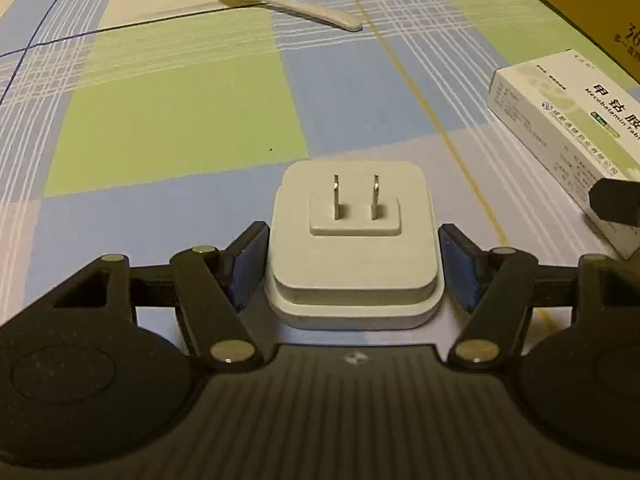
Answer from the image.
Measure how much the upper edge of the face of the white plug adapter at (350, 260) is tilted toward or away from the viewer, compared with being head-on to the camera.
Away from the viewer by 27 deg.
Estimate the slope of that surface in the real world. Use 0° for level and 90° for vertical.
1 deg.
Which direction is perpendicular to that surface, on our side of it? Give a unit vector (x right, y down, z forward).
(-0.04, -0.49, -0.87)
